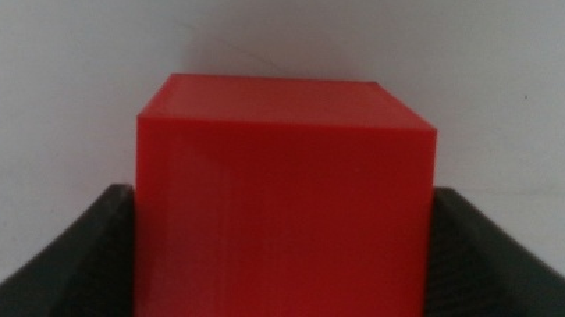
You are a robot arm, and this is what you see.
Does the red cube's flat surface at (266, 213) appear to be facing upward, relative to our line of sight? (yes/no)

No.

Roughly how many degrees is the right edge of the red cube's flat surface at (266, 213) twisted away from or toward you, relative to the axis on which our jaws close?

1 deg away from me.

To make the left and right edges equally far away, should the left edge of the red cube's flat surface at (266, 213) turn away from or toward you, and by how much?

Turn it 3 deg away from me.

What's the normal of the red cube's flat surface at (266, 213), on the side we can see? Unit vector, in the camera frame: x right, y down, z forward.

(0.08, 0.25, -0.97)

